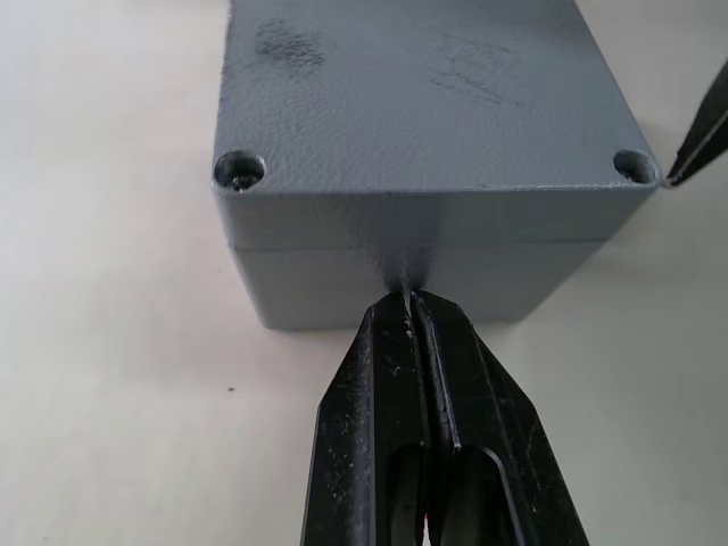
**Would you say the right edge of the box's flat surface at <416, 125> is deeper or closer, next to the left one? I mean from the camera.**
deeper

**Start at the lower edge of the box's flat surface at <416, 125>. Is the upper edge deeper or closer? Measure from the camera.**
deeper

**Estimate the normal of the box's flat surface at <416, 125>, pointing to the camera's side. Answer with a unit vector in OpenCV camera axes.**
[0.08, -0.48, -0.88]

